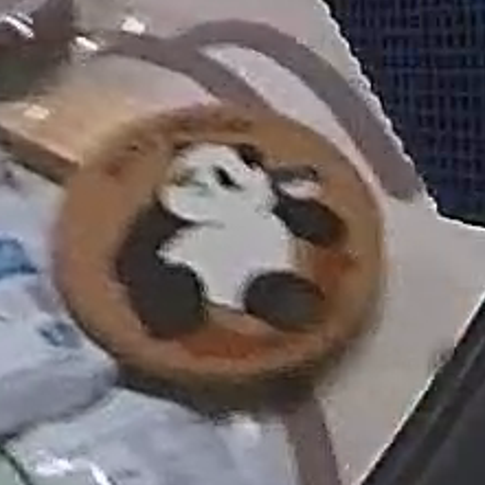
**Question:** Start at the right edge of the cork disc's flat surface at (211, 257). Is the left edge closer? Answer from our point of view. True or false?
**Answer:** true

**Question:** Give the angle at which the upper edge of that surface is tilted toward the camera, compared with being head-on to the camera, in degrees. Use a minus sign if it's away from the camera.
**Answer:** -29

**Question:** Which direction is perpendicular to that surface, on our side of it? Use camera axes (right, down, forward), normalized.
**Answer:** (0.27, -0.48, -0.83)

